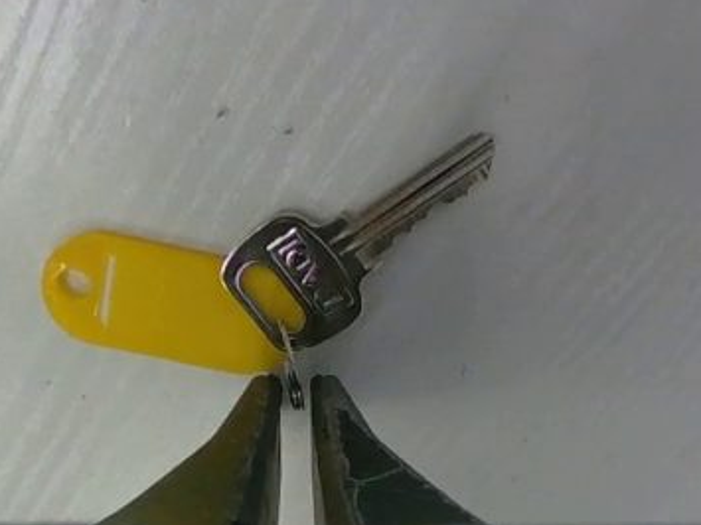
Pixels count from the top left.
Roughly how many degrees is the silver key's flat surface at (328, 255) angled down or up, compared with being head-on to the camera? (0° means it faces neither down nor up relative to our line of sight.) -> Down by 18 deg.
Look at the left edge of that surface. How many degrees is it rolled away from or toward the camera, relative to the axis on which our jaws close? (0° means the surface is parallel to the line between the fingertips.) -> Away by 3 deg.
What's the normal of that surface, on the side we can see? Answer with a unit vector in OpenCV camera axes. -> [0.02, 0.32, -0.95]
